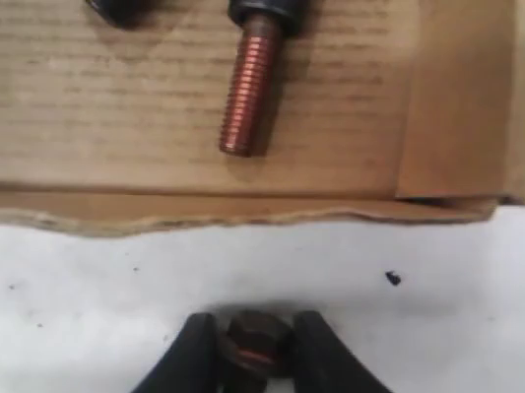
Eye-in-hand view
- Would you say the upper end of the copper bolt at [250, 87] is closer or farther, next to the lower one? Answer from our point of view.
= farther
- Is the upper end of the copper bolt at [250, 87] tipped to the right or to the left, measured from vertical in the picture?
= right
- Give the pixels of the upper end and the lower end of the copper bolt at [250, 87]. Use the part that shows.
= [268, 15] and [233, 155]
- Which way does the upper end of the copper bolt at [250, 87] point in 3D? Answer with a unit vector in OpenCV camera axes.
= (0.24, -0.97, 0.09)
